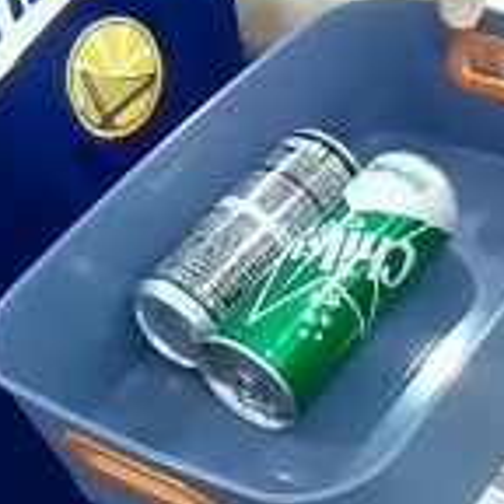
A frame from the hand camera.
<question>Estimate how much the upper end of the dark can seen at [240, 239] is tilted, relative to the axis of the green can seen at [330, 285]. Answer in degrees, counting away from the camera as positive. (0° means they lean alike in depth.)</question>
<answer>-1</answer>
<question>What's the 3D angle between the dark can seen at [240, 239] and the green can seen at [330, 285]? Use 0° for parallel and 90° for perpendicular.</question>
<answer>2 degrees</answer>
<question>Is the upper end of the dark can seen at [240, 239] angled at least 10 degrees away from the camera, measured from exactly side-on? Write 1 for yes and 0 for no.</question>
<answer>1</answer>
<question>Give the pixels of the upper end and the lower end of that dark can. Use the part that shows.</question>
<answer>[337, 141] and [147, 339]</answer>
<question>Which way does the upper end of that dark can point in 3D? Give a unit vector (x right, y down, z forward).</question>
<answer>[0.62, -0.66, 0.42]</answer>
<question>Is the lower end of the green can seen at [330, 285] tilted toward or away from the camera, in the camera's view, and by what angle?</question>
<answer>28 degrees toward the camera</answer>
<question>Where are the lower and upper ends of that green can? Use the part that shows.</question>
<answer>[228, 405] and [436, 169]</answer>
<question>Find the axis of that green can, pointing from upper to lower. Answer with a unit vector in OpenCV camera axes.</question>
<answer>[-0.60, 0.66, -0.45]</answer>
